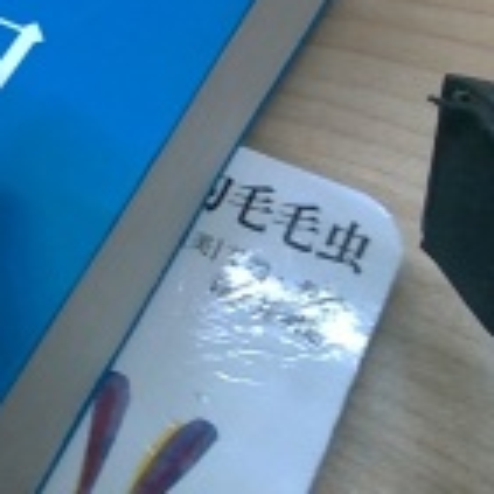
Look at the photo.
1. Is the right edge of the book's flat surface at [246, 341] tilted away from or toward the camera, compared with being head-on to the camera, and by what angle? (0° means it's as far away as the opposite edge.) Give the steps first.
Normal (right, down, forward): x=-0.08, y=-0.32, z=-0.95
Result: Toward by 4 deg.
